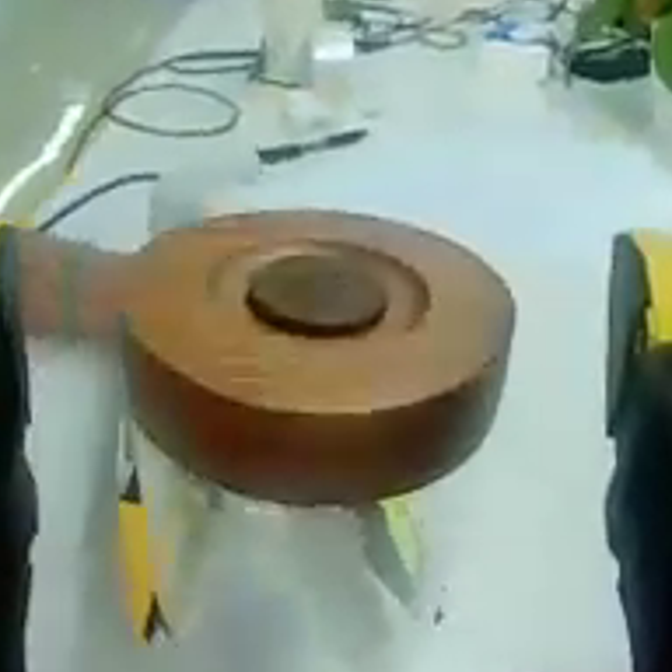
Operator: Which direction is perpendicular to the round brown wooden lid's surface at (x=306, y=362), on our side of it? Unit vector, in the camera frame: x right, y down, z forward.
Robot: [0.05, -0.75, -0.66]
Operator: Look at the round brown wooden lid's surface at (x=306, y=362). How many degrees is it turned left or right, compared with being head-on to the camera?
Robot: 3 degrees right
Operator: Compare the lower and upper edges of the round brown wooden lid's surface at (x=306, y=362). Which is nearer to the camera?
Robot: lower
